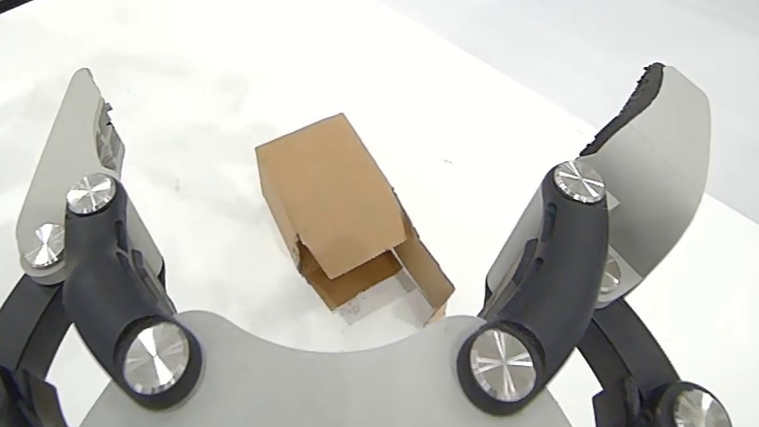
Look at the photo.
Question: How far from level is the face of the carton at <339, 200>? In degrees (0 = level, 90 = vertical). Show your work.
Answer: Normal (right, down, forward): [0.08, -0.40, -0.91]
Up: [0.05, -0.47, -0.88]
Result: 4°

